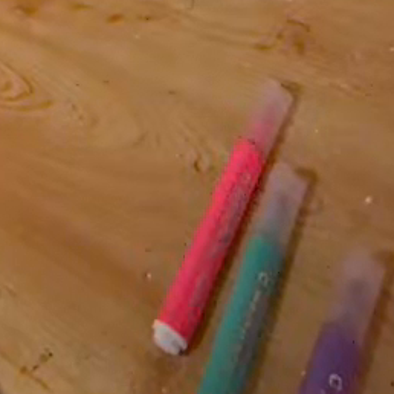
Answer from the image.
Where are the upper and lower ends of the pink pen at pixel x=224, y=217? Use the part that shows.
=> x=281, y=88 and x=164, y=353
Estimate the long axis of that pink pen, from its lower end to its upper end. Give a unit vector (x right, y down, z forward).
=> [0.44, -0.78, 0.45]
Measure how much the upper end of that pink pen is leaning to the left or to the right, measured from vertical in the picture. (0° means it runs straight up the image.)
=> 24 deg right.
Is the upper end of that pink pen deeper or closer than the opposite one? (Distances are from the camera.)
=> Deeper.
